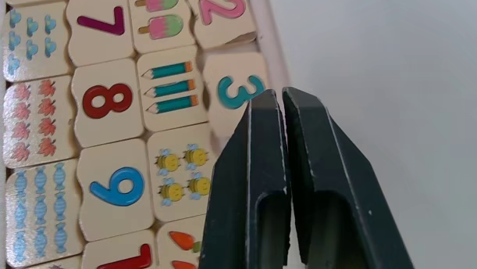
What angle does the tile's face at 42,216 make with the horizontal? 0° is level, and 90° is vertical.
1 degree.

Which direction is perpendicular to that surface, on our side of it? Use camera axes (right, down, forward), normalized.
[-0.01, -0.09, -1.00]

